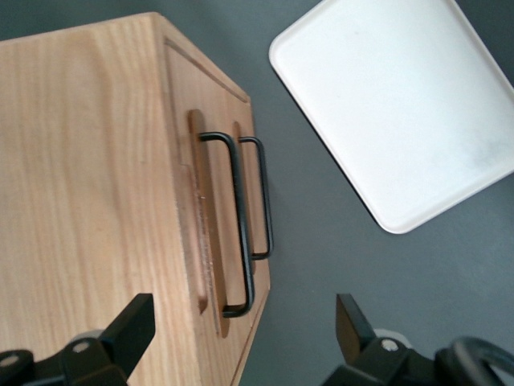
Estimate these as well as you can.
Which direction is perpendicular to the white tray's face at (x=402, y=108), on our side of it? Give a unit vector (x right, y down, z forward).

(-0.18, 0.13, -0.97)

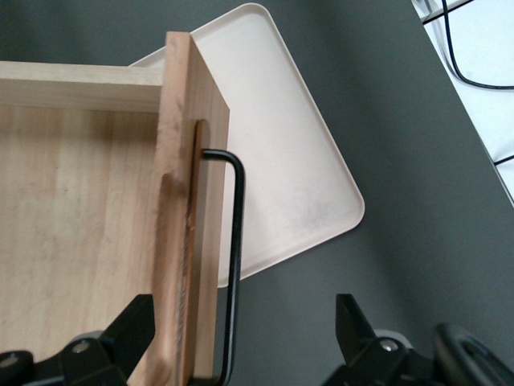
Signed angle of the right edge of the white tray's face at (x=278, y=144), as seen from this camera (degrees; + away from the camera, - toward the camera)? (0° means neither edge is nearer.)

-3

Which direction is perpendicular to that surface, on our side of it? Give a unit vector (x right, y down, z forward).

(-0.12, -0.04, -0.99)

